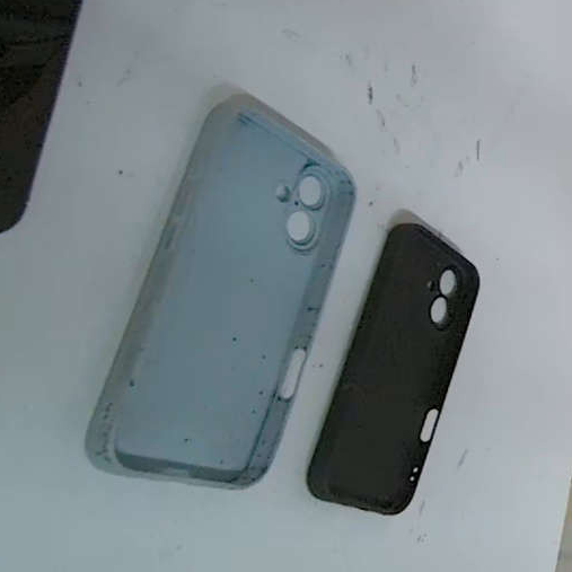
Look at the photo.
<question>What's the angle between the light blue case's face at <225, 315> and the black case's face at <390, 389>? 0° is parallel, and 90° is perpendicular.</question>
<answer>0°</answer>
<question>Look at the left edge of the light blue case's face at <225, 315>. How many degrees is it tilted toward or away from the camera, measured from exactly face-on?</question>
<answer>46° toward</answer>
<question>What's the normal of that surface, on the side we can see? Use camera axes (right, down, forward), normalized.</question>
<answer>x=0.75, y=0.06, z=-0.66</answer>
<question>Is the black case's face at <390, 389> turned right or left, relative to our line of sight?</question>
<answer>right</answer>
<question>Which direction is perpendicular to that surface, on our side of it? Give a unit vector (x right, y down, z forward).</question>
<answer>x=0.75, y=0.06, z=-0.66</answer>
